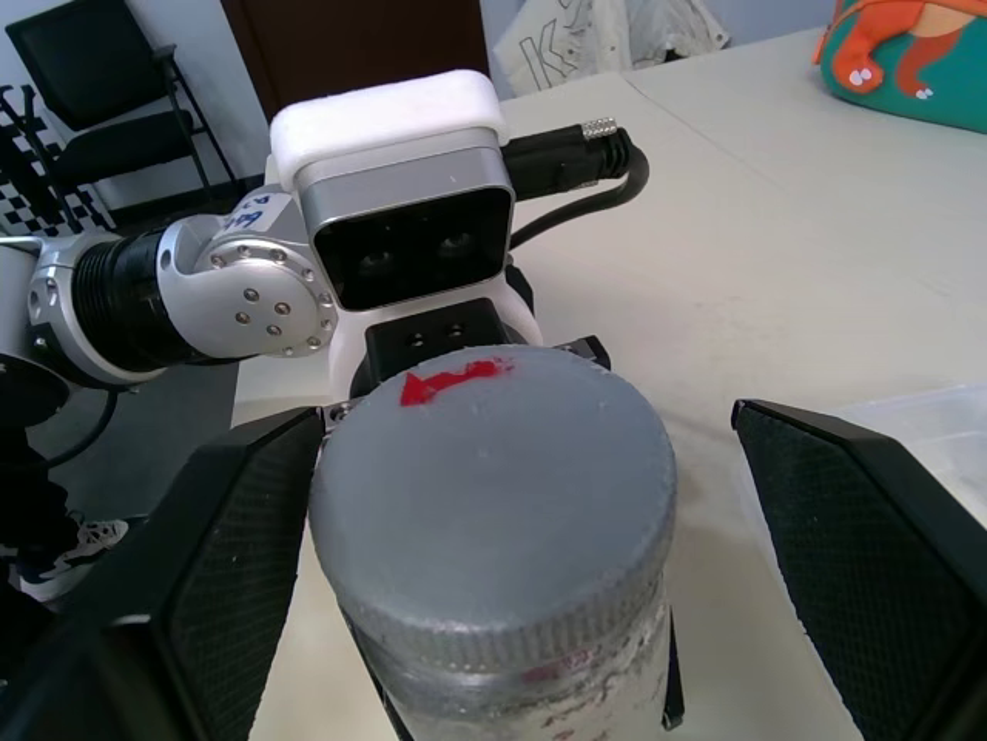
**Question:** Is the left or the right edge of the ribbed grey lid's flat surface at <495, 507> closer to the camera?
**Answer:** Right.

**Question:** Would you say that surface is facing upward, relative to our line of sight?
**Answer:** Yes.

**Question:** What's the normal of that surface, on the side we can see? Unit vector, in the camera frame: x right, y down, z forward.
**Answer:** (-0.13, -0.72, -0.68)

